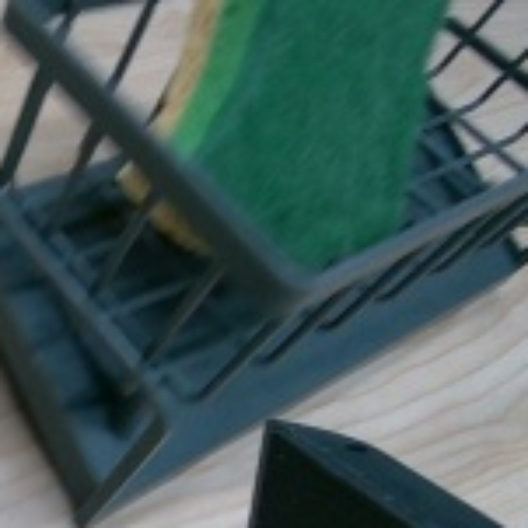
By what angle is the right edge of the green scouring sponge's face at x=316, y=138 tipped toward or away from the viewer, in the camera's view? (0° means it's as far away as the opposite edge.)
49° away
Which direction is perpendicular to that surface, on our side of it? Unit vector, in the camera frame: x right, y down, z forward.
x=0.72, y=0.02, z=-0.69
